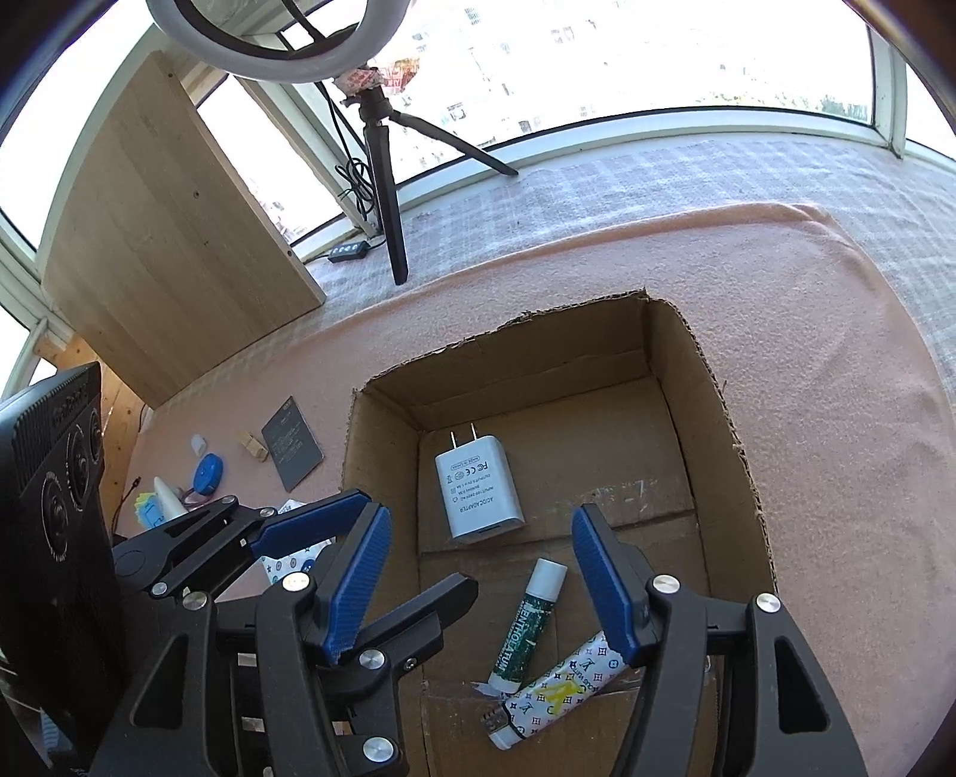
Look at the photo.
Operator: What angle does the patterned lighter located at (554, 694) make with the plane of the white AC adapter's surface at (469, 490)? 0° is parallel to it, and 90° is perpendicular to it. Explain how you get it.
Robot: Ends: left (487, 736); right (617, 646)
Axis, right to left (right, down, forward): x=-0.75, y=0.65, z=-0.13
Other normal: x=-0.31, y=-0.49, z=-0.81
Result: 1 degree.
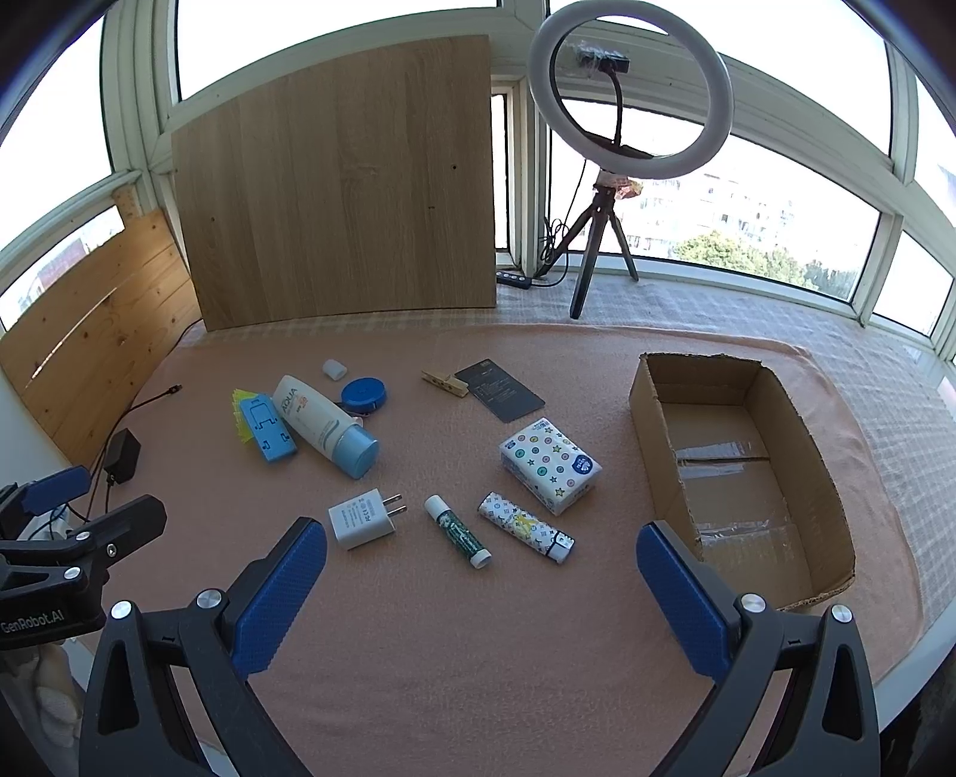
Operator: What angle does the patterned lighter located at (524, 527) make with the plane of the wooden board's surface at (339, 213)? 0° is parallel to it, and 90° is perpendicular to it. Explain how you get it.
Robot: Ends: right (568, 553); left (482, 500)
Axis, left to right (right, down, forward): x=0.78, y=0.39, z=-0.49
Other normal: x=-0.07, y=0.53, z=-0.84
Result: 35 degrees.
